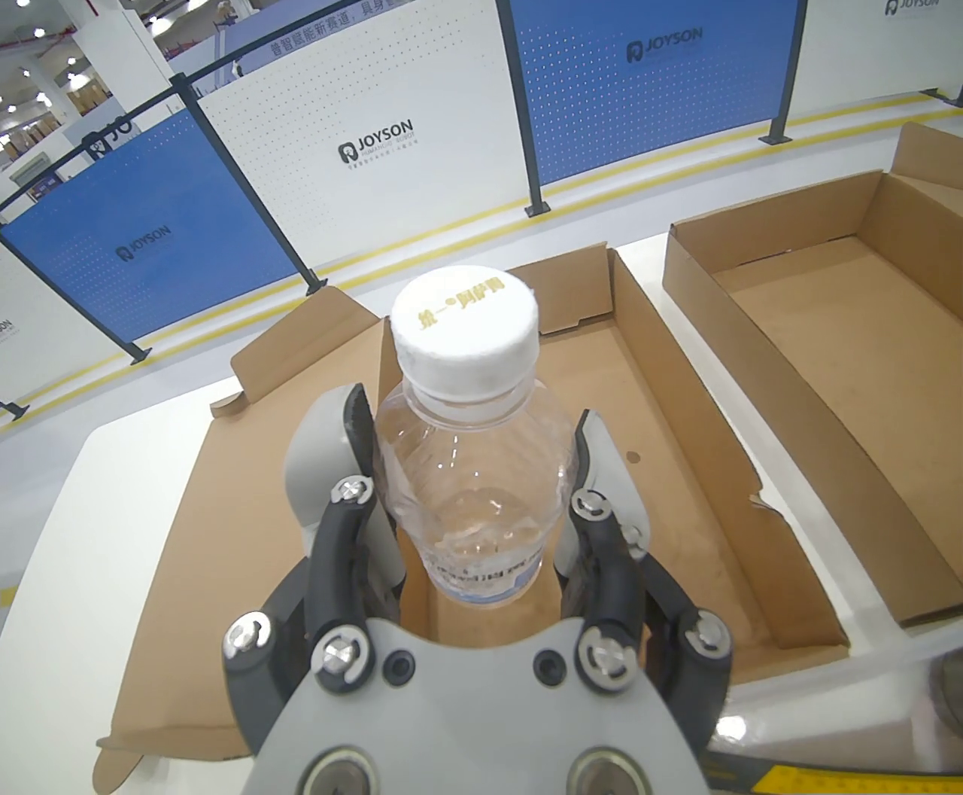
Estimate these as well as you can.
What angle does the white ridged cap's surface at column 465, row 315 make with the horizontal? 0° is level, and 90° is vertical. 14°
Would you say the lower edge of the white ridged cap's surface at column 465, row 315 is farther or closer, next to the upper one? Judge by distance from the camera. Closer
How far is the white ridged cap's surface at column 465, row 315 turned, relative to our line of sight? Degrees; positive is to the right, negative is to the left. -5
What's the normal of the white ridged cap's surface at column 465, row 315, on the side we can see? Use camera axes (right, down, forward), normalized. x=-0.02, y=-0.56, z=-0.83
